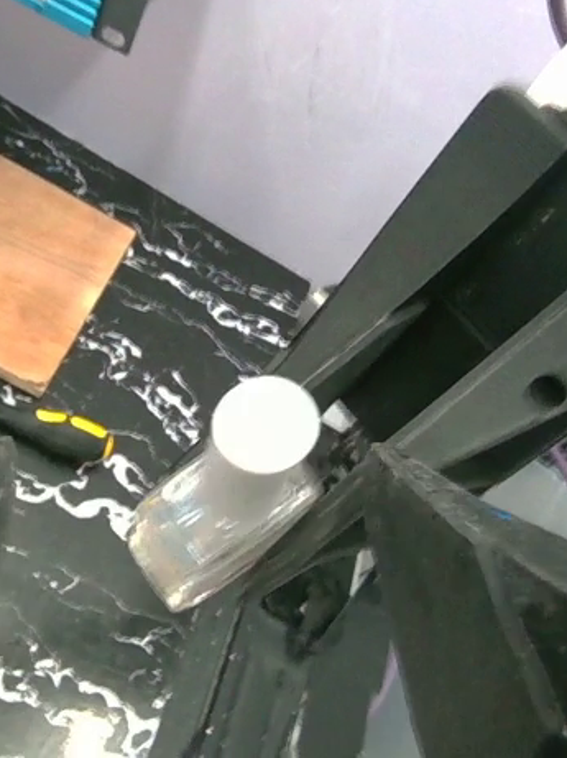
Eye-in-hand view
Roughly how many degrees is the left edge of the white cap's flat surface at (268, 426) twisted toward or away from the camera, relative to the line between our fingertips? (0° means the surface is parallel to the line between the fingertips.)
6° toward.
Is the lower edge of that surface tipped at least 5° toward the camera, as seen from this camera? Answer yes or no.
Yes.
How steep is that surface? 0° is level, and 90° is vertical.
23°.
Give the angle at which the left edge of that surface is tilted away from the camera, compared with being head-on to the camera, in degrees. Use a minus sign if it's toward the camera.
-12
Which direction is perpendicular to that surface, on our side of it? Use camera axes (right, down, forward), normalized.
x=0.21, y=-0.35, z=-0.91
